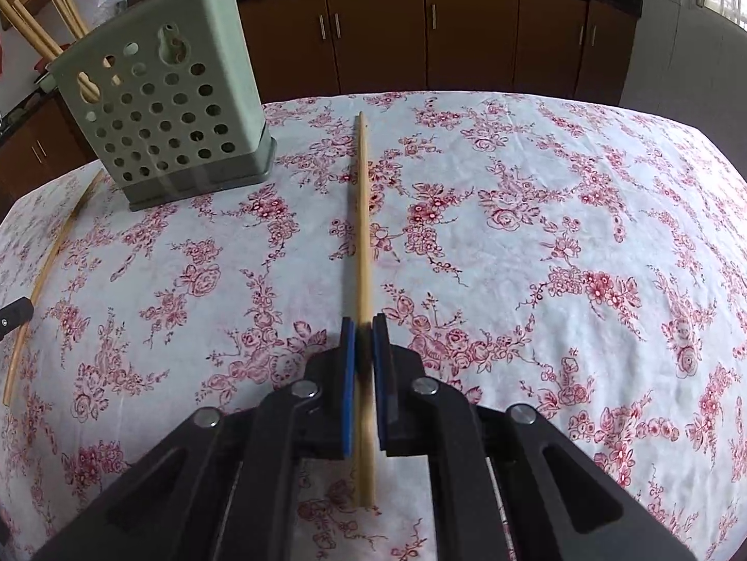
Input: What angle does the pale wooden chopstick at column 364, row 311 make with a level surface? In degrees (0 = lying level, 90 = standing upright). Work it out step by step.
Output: Ends: upper column 362, row 112; lower column 366, row 508
Axis, lower to upper (right, down, forward): (-0.03, -0.84, 0.55)
Up: (-0.05, -0.56, -0.83)
Result: 1°.
